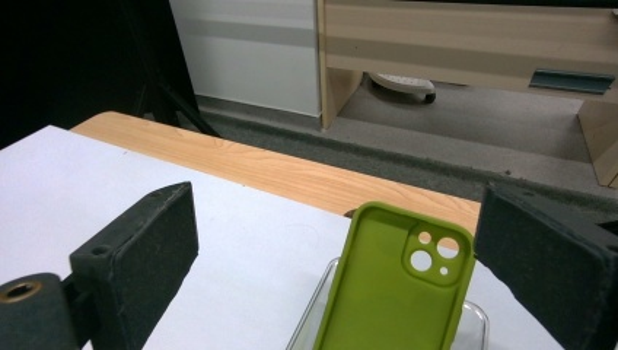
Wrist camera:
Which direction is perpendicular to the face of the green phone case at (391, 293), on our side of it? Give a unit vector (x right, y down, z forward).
x=-0.26, y=-0.19, z=-0.95
